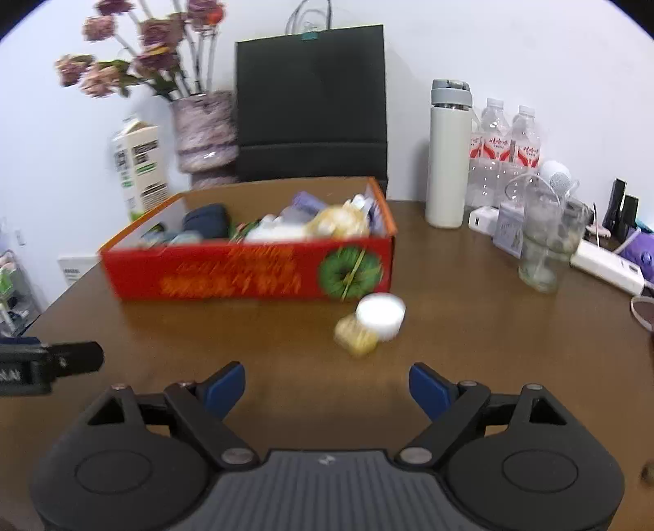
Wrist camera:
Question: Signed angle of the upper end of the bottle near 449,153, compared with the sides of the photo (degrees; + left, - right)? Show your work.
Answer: Ends: upper 452,79; lower 442,227
Result: -4

